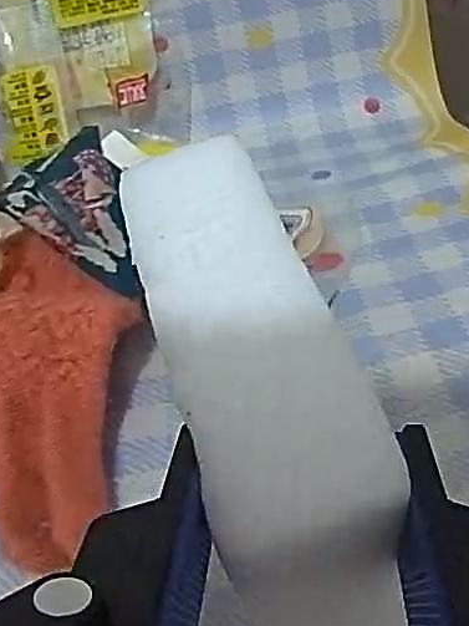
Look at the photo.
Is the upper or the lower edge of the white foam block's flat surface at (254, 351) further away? upper
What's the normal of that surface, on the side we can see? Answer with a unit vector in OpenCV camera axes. (-0.24, -0.67, -0.71)
